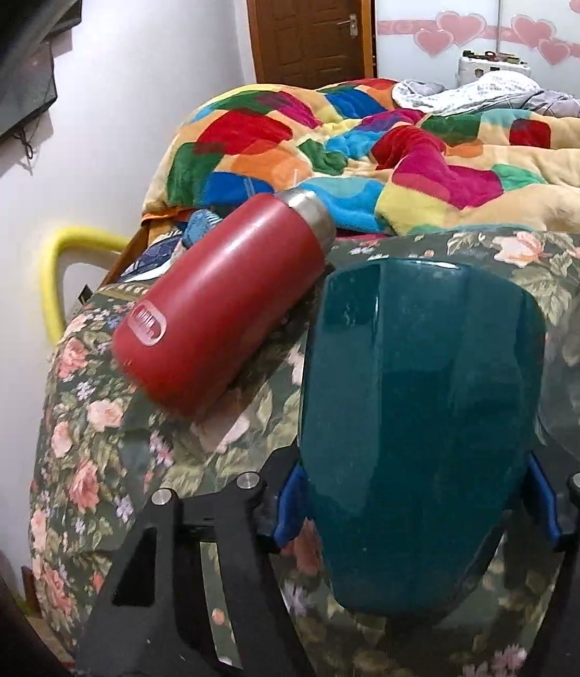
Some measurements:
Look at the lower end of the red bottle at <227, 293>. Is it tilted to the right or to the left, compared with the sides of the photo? left
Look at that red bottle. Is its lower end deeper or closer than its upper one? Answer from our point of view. closer
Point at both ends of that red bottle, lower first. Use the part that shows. <152, 400> and <318, 198>
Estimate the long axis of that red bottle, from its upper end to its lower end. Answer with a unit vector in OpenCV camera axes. x=-0.57, y=0.78, z=-0.26
